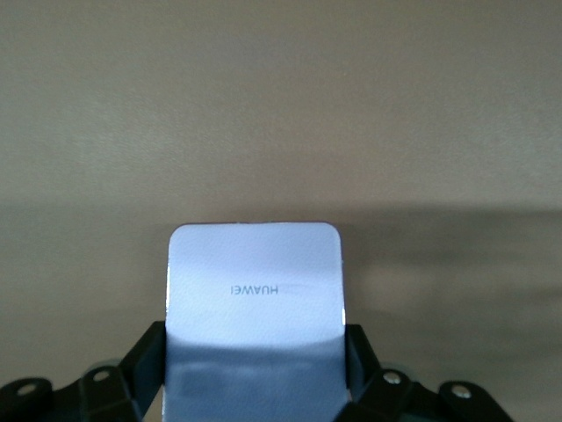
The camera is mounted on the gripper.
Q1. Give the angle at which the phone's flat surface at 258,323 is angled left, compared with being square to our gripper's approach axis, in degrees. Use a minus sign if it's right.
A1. 2

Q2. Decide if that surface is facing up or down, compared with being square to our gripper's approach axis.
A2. Up.

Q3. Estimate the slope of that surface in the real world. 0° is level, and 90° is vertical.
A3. 16°.

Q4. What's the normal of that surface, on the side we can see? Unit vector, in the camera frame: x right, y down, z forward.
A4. x=-0.03, y=-0.20, z=-0.98

